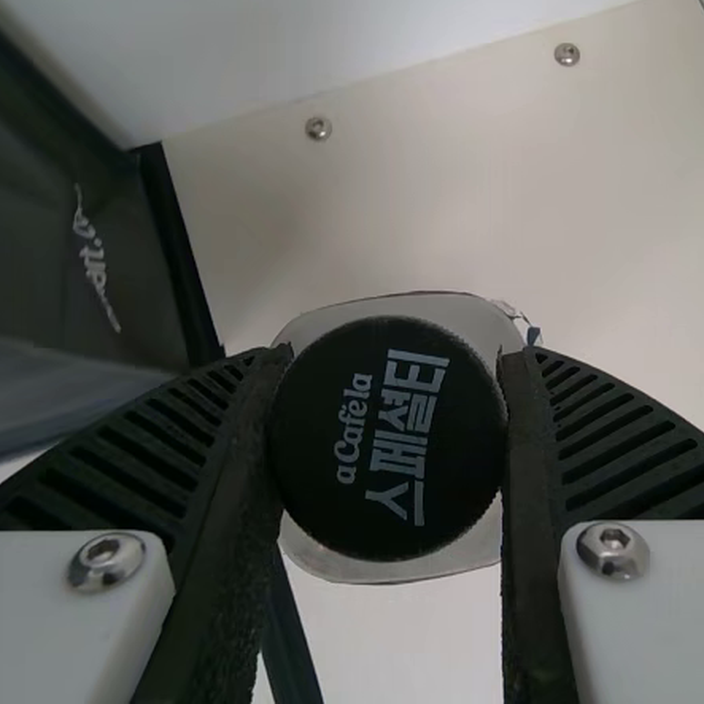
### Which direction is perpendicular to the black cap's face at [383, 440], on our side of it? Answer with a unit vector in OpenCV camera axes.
(-0.17, -0.01, -0.99)

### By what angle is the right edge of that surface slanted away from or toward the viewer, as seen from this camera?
toward by 7°

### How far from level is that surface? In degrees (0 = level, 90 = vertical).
9°

